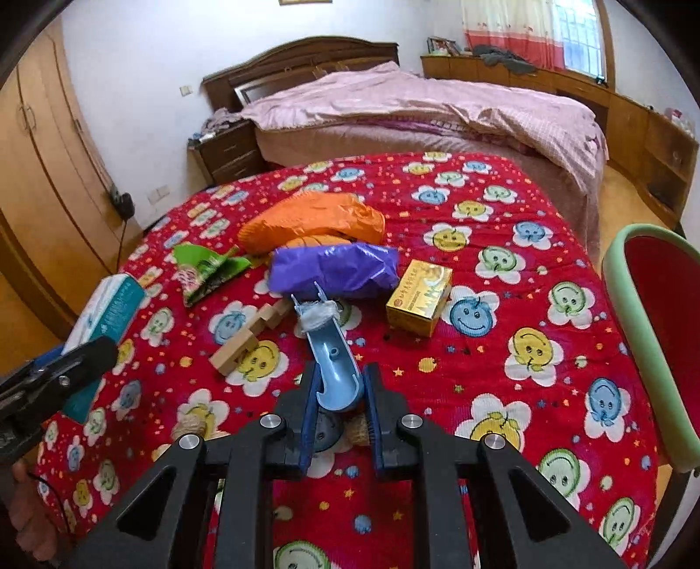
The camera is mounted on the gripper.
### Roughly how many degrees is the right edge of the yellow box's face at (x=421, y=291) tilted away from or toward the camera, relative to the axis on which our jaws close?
11° toward

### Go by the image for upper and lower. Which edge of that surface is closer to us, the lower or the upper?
Lower

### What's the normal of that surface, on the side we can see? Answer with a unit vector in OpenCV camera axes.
(-0.18, -0.69, -0.70)

